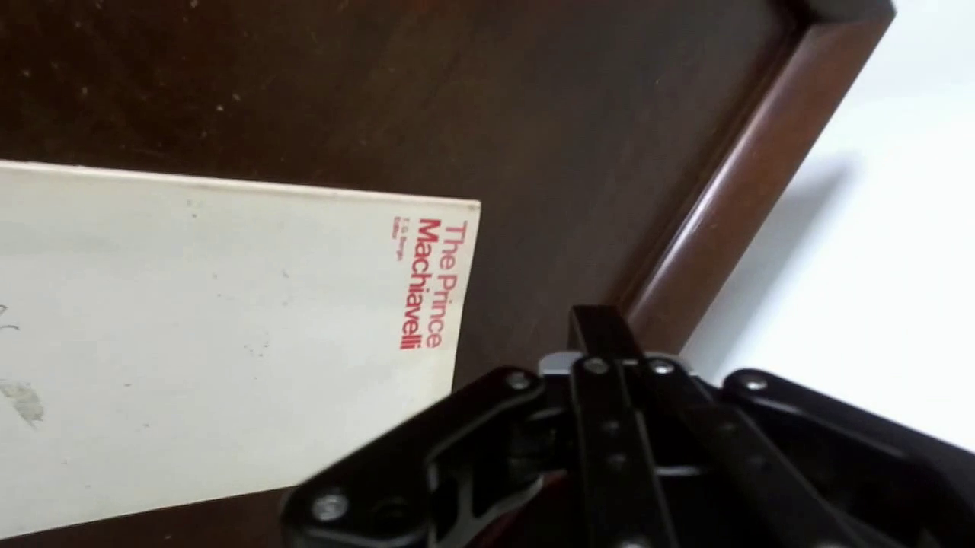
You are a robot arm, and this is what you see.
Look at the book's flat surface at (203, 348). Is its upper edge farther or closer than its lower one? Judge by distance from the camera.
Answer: Closer.
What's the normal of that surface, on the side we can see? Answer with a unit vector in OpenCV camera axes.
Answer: x=0.49, y=0.33, z=-0.80
